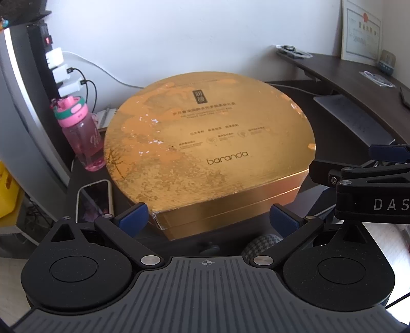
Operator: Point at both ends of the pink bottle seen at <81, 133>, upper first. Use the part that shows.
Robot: <67, 96> and <98, 169>
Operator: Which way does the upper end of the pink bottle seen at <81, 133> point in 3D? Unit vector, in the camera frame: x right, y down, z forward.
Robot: (-0.03, -0.72, -0.69)
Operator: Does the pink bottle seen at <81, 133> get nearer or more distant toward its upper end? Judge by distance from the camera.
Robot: Nearer.
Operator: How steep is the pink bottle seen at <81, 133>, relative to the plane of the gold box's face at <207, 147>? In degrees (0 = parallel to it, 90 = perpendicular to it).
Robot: 79 degrees.
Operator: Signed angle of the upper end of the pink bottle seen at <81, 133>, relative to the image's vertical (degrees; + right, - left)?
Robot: -23
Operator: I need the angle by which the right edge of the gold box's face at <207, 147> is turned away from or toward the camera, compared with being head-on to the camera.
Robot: Toward the camera by 1 degree.
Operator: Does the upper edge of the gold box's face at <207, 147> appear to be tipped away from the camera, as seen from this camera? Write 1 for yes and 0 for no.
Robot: 1
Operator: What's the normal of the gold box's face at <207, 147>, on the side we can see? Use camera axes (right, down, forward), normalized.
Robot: (-0.03, -0.58, -0.81)
